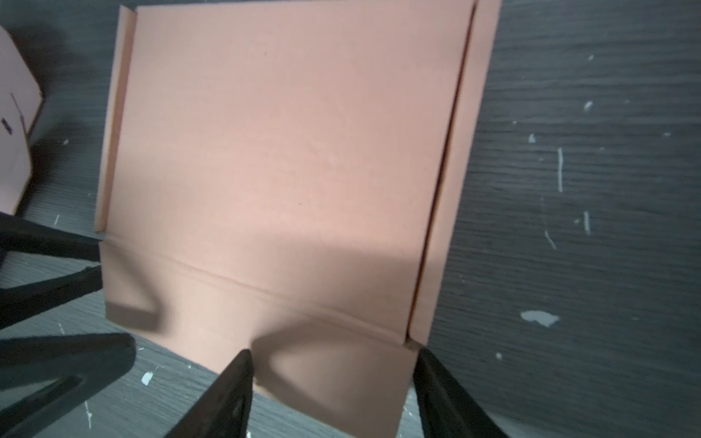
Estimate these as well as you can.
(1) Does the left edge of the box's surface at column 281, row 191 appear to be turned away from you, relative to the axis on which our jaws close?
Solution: Yes.
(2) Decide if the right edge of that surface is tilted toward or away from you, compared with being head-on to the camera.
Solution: Toward me.
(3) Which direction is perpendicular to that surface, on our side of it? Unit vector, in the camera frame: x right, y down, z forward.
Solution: x=-0.24, y=0.01, z=-0.97
